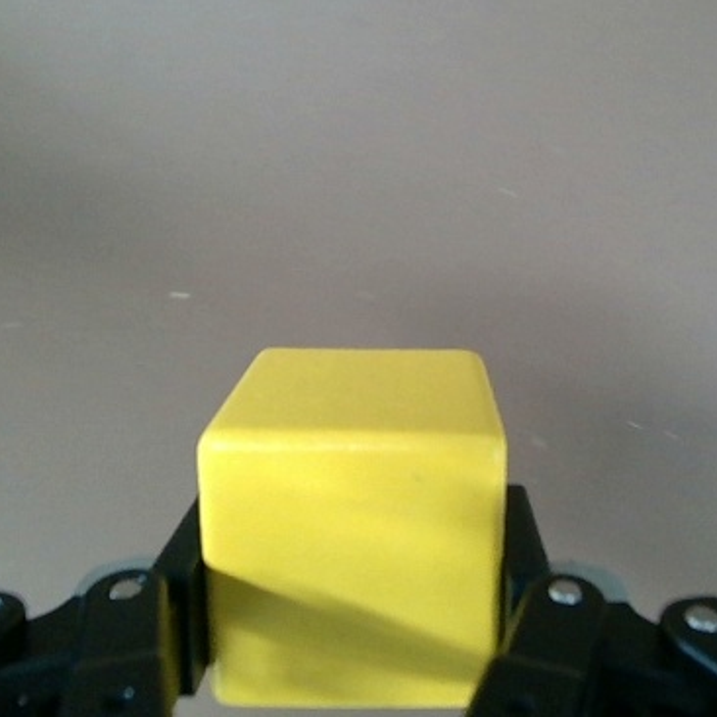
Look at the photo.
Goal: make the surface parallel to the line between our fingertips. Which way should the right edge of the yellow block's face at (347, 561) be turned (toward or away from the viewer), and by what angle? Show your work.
Normal (right, down, forward): [-0.06, 0.25, -0.97]
Line between the fingertips: [1.00, -0.01, -0.07]
Result: Turn it 1 degree toward the viewer.

